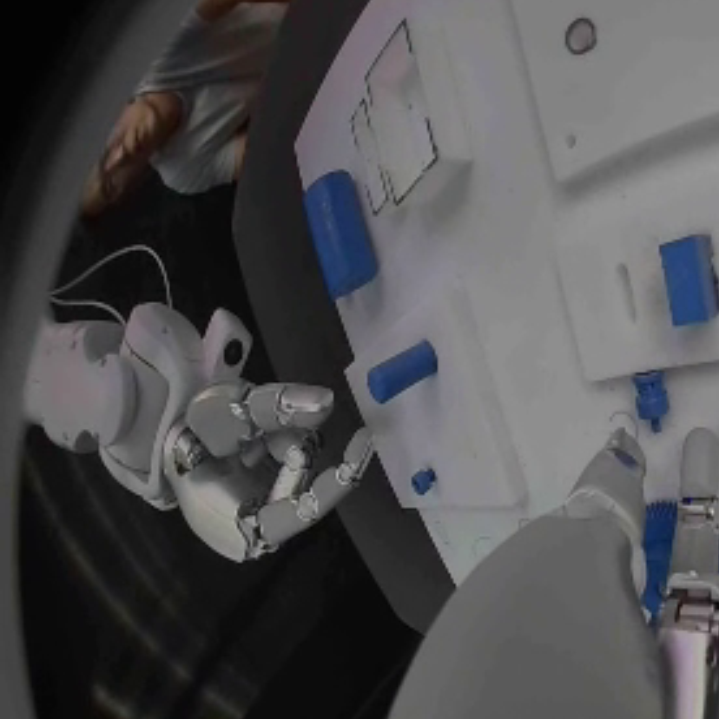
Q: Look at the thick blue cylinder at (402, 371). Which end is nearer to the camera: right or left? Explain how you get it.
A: Ends: right (435, 353); left (369, 391)
Axis, left to right (right, down, forward): [0.85, -0.35, 0.38]
Result: the left end
